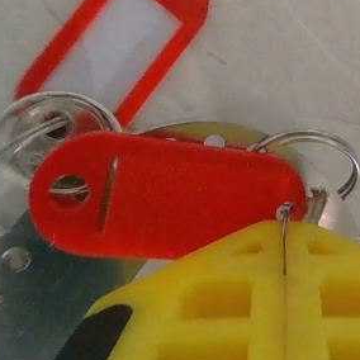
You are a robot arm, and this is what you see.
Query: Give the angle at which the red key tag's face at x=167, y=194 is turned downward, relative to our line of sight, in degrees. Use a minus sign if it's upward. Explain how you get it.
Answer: Normal (right, down, forward): x=0.00, y=0.20, z=-0.98
Result: 13
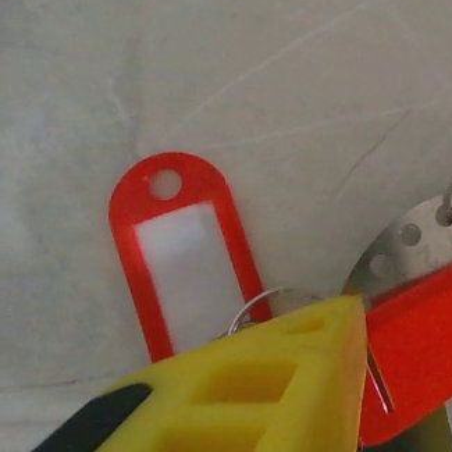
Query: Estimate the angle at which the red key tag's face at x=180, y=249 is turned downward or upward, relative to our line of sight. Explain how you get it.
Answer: Normal (right, down, forward): x=-0.15, y=0.01, z=-0.99
Result: 2° downward
